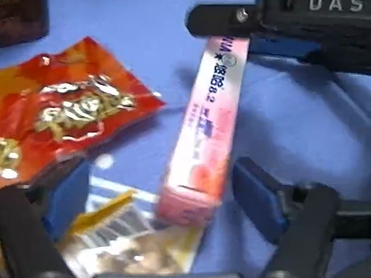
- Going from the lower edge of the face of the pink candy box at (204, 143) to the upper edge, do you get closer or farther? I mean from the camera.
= Farther.
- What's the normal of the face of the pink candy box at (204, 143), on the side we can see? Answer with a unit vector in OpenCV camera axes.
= [0.16, -0.55, -0.82]
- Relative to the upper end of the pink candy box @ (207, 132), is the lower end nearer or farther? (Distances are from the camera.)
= Nearer.
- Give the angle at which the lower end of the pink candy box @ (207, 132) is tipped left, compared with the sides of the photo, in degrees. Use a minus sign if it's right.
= 14
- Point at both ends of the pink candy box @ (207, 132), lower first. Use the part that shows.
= (181, 228) and (231, 35)
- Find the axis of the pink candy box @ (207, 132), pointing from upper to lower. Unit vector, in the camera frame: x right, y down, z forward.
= [-0.23, 0.78, -0.58]
